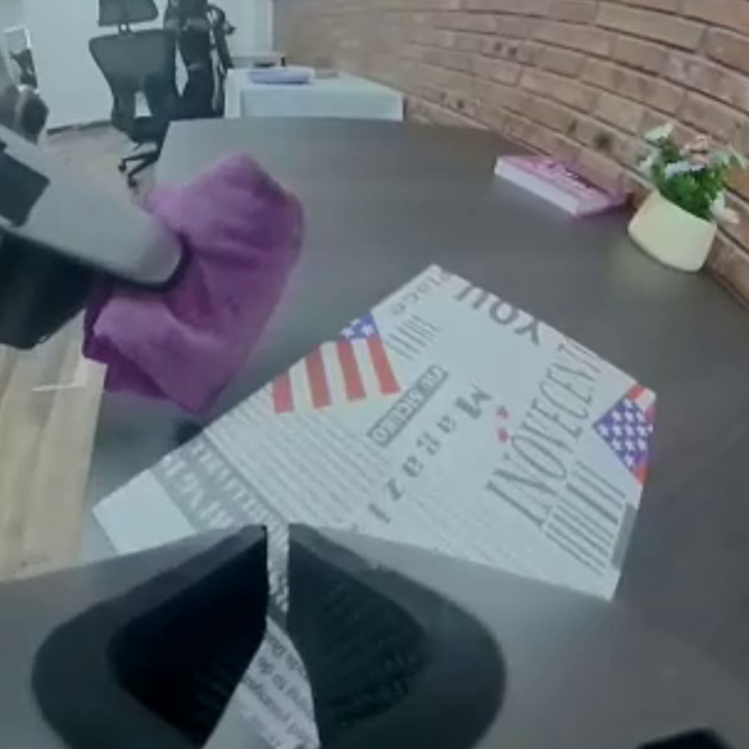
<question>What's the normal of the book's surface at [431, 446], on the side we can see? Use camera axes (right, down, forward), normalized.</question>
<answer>(0.20, -0.65, -0.73)</answer>
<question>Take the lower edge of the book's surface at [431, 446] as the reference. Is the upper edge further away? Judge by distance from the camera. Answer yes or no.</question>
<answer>Yes</answer>
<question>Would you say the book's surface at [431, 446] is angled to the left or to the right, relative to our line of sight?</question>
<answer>Right</answer>
